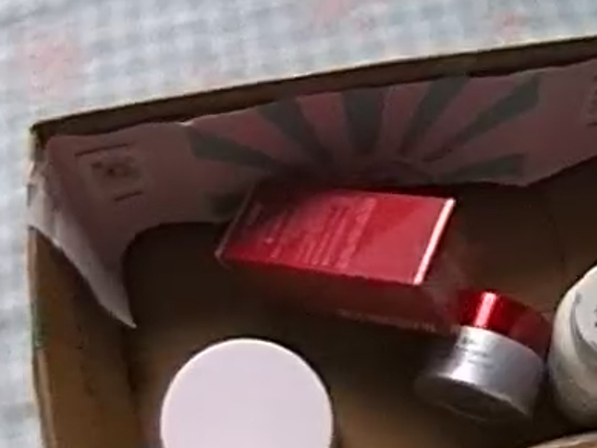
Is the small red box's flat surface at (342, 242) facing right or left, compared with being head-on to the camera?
Left.
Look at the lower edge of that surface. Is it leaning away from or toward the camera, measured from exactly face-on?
Toward the camera.
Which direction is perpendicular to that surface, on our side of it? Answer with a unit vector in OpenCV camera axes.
x=-0.45, y=-0.56, z=-0.70
